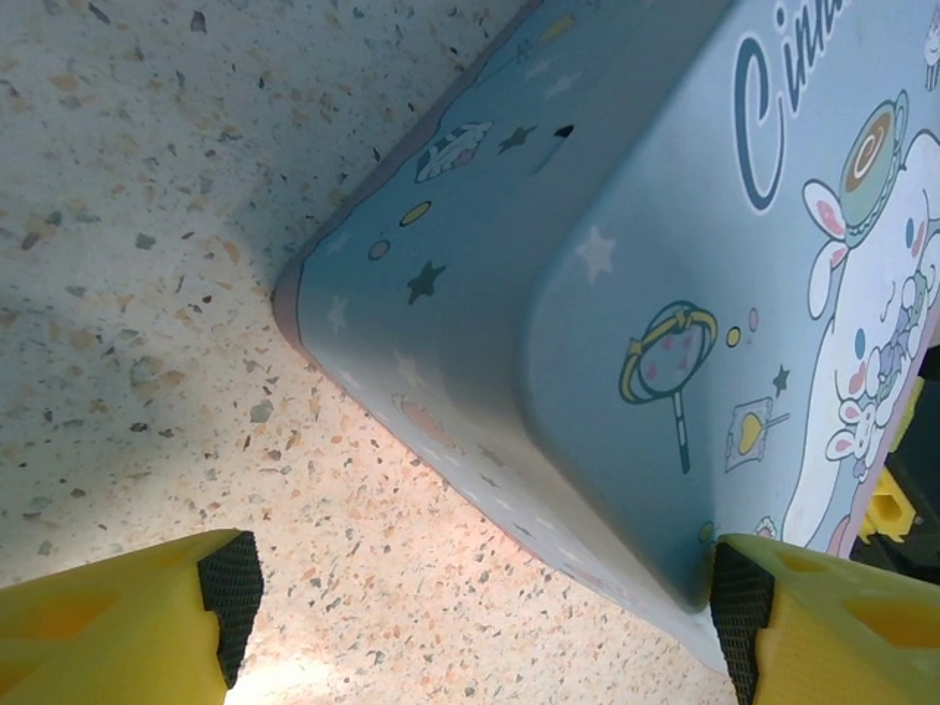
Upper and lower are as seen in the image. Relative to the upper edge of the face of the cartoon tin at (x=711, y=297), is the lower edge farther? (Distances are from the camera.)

Yes.

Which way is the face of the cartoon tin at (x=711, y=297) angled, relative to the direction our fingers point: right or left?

Right.

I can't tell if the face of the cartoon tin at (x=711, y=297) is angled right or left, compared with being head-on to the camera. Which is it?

Right.

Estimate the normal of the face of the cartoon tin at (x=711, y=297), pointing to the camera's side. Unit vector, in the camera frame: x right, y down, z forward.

(0.61, 0.16, -0.77)

